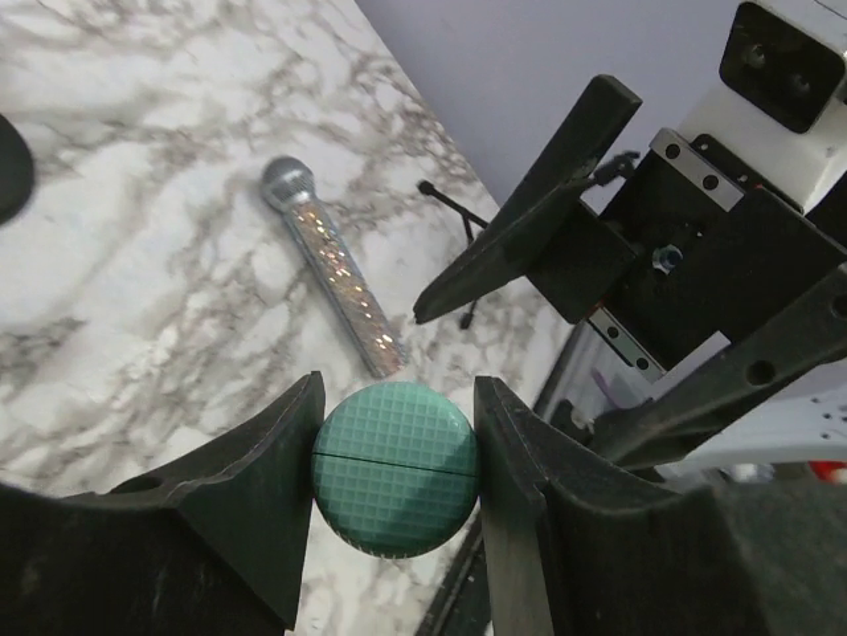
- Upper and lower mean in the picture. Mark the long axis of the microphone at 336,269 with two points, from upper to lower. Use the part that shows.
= 273,159 and 395,372
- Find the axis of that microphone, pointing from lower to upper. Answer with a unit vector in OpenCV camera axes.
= [-0.48, -0.87, -0.11]
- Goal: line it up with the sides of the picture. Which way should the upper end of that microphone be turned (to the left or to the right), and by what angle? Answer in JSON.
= {"turn": "right", "degrees": 30}
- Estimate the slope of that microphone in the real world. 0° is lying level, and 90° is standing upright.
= 3°
